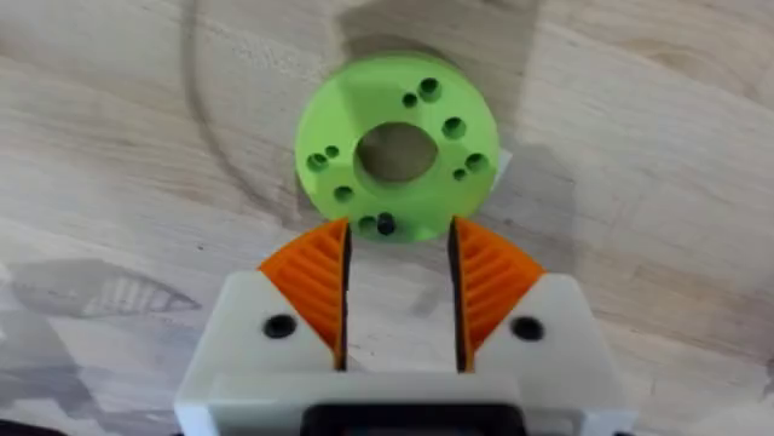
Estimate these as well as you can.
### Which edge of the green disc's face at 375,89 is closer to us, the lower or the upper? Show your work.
Normal (right, down, forward): [-0.02, 0.52, -0.85]
Result: The upper edge.

